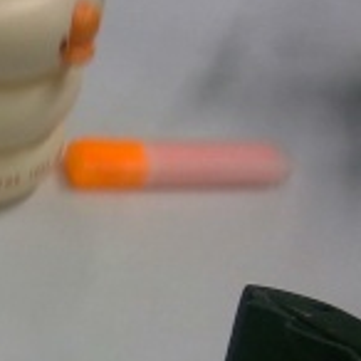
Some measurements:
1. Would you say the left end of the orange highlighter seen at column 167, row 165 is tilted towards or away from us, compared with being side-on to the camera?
Towards.
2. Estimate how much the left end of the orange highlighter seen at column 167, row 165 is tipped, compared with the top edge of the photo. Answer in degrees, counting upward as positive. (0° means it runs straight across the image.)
0
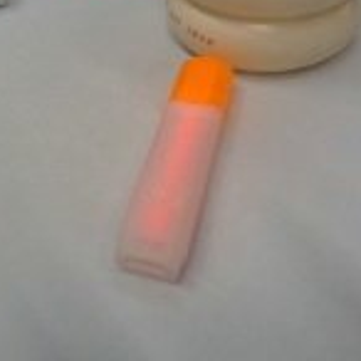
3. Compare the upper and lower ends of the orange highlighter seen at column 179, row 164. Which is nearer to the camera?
Lower.
